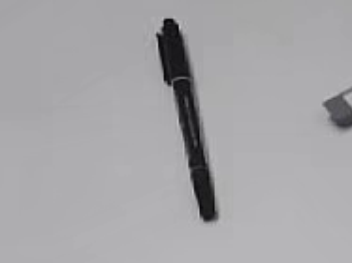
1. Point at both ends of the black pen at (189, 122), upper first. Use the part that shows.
(165, 19) and (211, 220)
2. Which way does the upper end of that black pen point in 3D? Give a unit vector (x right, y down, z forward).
x=-0.13, y=-0.70, z=0.70
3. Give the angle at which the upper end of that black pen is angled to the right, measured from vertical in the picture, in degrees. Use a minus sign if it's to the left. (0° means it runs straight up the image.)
-13
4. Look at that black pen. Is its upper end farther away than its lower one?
yep
